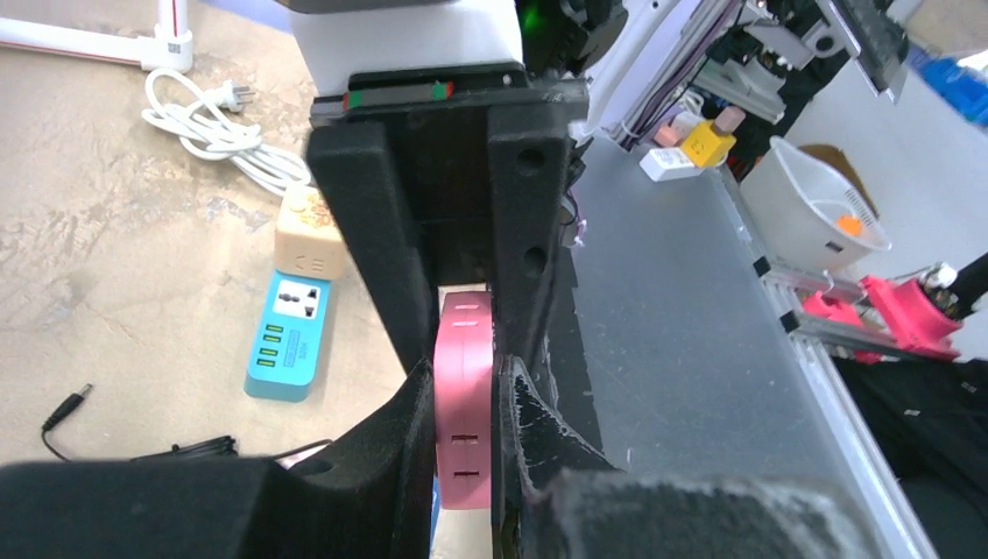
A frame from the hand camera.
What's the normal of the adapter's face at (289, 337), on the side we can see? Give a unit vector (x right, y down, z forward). (0.41, -0.58, -0.70)
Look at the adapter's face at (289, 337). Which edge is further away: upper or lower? The upper edge
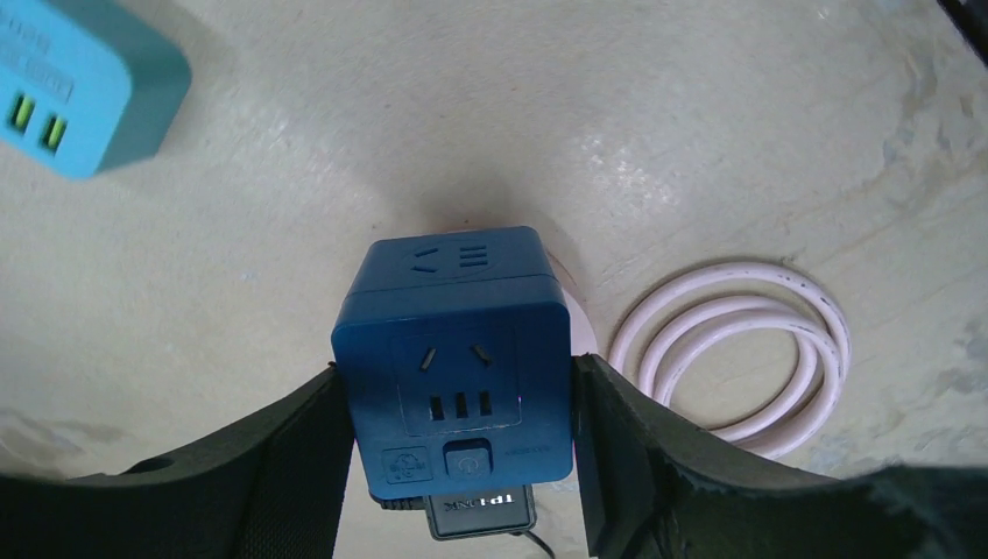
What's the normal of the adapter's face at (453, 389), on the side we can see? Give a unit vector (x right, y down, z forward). (0.05, 0.36, -0.93)
